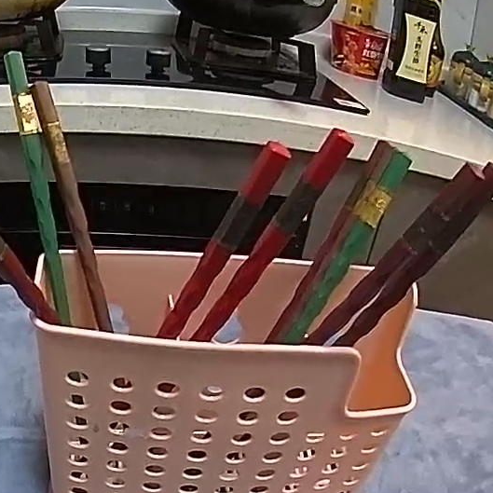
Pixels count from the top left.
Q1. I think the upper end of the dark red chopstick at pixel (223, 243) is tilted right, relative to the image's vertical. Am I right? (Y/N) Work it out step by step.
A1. Ends: upper (282, 145); lower (162, 341)
Result: Y

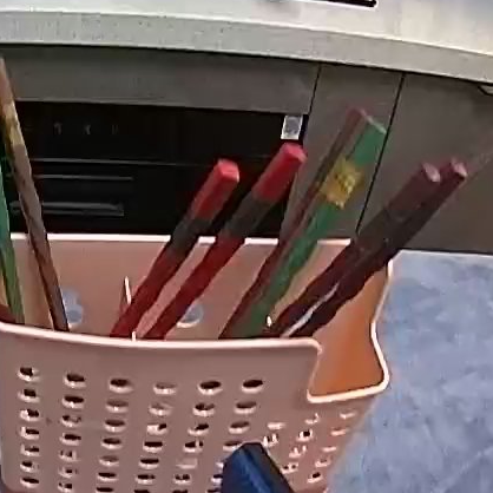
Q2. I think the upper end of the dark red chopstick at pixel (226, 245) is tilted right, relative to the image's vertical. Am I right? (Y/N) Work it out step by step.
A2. Ends: upper (300, 146); lower (149, 341)
Result: Y

